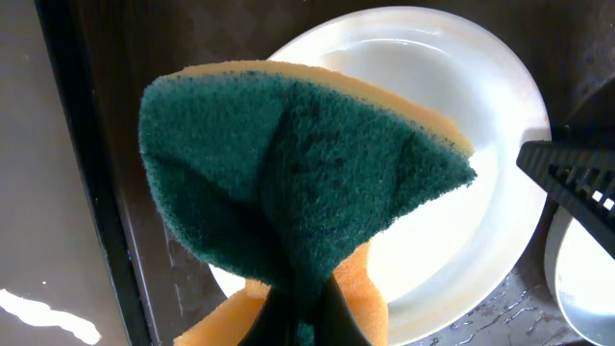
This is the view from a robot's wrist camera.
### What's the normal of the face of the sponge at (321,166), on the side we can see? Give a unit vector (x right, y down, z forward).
x=-0.06, y=0.22, z=-0.97

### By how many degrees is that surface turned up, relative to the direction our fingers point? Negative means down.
13

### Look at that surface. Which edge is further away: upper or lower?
The lower edge

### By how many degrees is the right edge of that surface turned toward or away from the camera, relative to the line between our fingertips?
Toward the camera by 3 degrees

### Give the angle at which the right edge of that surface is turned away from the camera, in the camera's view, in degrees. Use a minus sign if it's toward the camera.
-1

